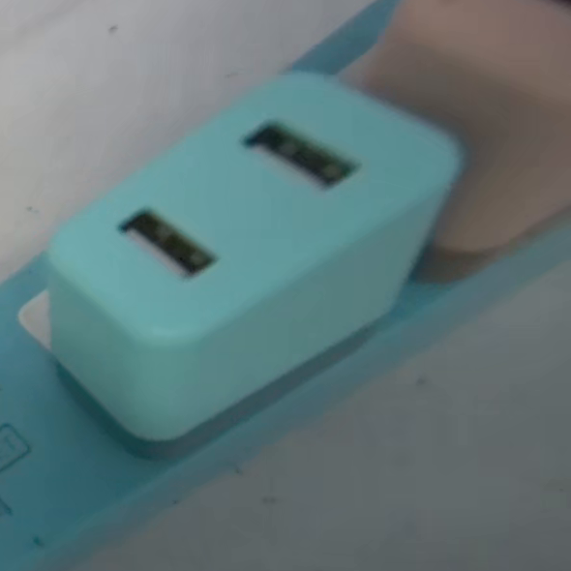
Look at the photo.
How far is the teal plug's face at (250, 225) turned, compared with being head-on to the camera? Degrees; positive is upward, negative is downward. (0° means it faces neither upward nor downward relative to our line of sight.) 33
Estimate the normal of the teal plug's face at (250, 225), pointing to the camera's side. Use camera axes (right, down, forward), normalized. (0.11, -0.49, -0.87)
